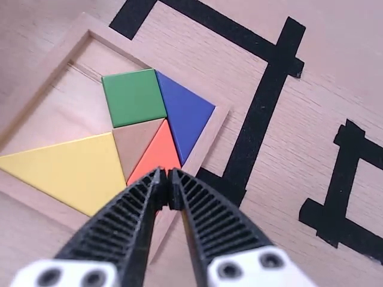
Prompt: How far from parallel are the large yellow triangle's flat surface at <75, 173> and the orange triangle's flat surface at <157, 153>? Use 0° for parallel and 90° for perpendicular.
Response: 4 degrees

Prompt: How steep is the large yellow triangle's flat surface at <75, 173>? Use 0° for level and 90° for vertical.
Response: 2 degrees

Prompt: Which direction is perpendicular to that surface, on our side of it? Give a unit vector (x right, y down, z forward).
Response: x=0.21, y=-0.20, z=-0.96

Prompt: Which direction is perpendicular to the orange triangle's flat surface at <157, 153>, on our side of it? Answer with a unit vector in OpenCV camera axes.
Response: x=0.28, y=-0.20, z=-0.94

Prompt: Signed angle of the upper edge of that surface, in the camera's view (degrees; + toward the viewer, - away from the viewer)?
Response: -10

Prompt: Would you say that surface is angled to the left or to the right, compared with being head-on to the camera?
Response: right

